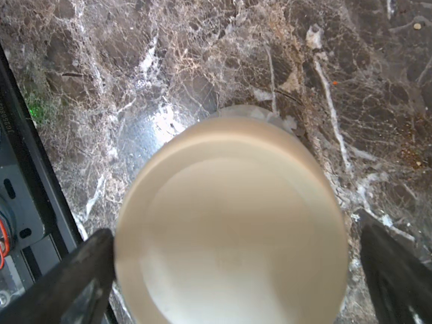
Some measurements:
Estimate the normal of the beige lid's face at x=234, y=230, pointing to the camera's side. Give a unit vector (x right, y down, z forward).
(-0.16, 0.27, -0.95)
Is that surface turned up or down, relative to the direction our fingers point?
Up.
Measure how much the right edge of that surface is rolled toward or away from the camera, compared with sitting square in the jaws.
4° toward the camera.
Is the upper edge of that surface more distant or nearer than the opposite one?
Nearer.
